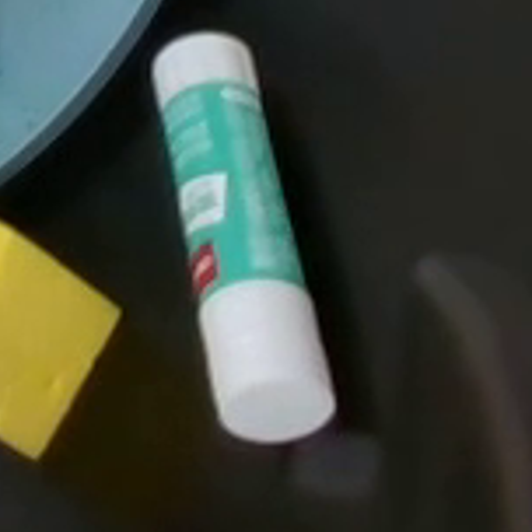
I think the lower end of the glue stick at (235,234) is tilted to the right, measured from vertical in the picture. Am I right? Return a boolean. true
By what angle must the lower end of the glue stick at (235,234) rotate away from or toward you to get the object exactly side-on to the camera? turn it 37 deg away from me
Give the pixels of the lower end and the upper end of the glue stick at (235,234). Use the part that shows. (279,443) and (192,35)
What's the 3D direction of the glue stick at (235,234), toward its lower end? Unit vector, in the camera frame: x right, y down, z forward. x=0.15, y=0.79, z=-0.59
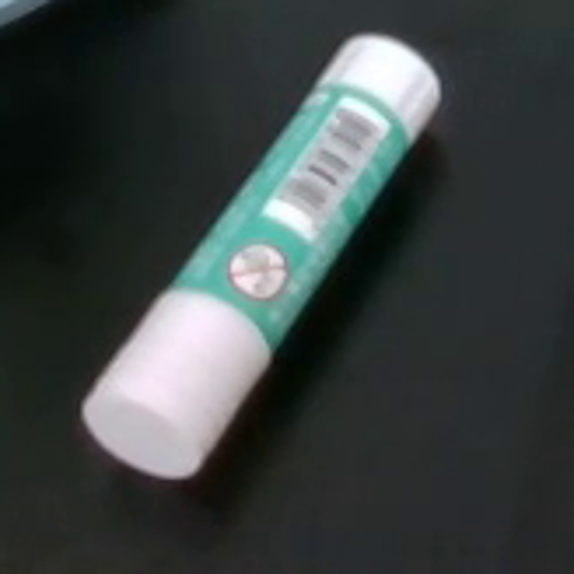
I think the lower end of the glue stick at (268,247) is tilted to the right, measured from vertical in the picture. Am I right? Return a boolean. false
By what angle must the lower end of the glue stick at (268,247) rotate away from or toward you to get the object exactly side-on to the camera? turn it 34 deg away from me
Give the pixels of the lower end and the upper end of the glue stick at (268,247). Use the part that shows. (128,466) and (398,42)
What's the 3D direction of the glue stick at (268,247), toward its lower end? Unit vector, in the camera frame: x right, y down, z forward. x=-0.42, y=0.73, z=-0.54
